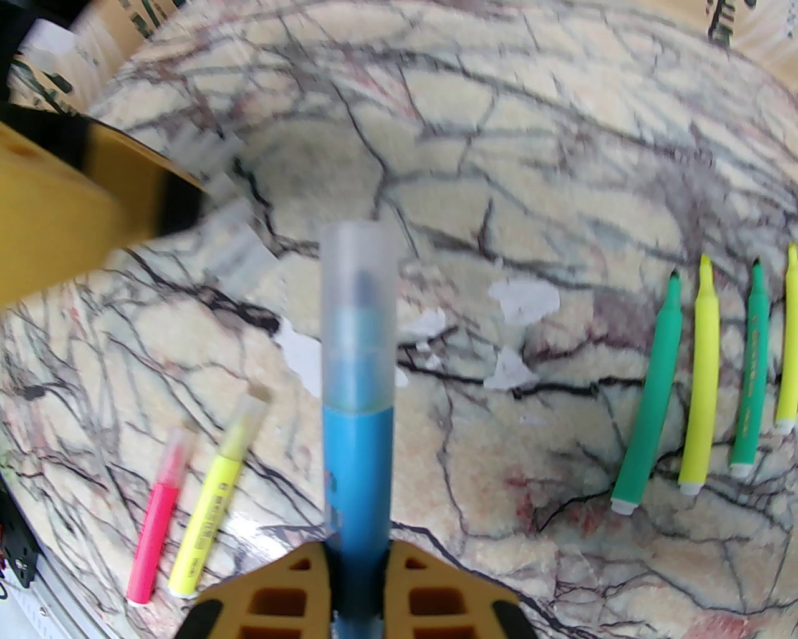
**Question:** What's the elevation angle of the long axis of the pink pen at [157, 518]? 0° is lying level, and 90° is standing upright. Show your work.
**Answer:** Ends: upper [186, 428]; lower [135, 605]
Axis, lower to upper (right, down, forward): x=0.33, y=-0.91, z=0.25
Up: x=-0.19, y=-0.30, z=-0.93
Result: 1 degree

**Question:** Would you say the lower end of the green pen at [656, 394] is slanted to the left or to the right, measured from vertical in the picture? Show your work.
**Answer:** Ends: lower [619, 513]; upper [675, 271]
Result: left

